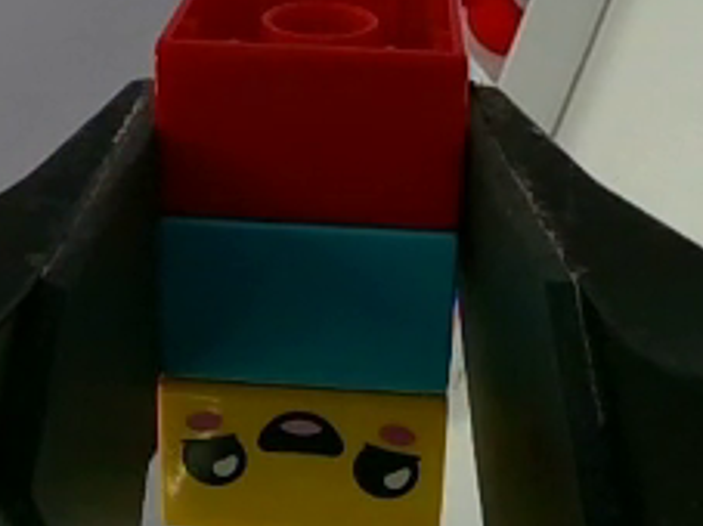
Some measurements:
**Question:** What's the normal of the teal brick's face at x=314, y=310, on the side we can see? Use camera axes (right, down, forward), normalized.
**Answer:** [0.00, 0.45, -0.90]

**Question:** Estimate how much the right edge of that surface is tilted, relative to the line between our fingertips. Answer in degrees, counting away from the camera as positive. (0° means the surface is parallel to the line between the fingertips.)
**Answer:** -1

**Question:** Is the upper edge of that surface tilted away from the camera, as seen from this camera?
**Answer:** No

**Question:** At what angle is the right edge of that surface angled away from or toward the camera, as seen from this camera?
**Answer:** Toward by 2°

